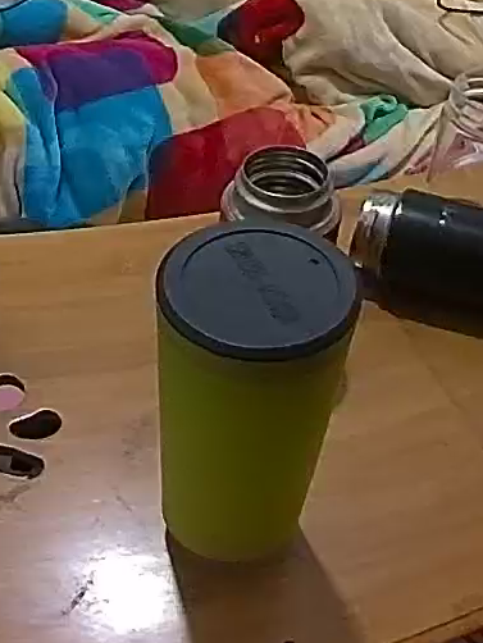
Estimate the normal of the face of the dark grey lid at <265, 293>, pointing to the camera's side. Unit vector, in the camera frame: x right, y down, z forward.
(0.06, -0.67, -0.74)
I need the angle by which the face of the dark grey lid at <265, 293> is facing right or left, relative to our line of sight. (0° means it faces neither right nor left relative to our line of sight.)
right by 6°
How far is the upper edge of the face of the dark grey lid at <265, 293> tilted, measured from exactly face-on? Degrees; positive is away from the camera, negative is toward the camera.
44
